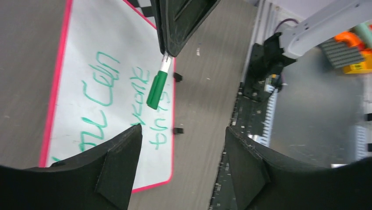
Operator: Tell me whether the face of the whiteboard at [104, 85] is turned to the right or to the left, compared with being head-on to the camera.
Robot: Right
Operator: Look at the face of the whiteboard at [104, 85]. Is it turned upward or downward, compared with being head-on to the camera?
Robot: Up
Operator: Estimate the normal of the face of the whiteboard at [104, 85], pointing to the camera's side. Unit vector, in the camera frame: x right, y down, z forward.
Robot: x=0.88, y=-0.10, z=-0.46
